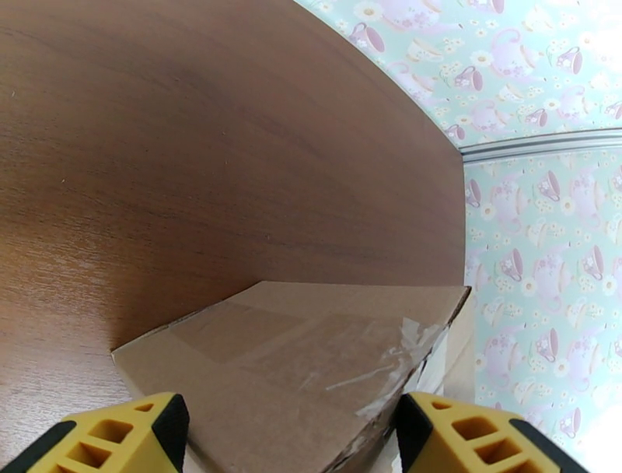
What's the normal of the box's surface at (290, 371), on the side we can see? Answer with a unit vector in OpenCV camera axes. (-0.25, -0.95, -0.16)
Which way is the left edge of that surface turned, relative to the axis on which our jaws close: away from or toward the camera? away from the camera
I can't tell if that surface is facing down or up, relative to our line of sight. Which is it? up
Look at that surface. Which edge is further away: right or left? the left edge
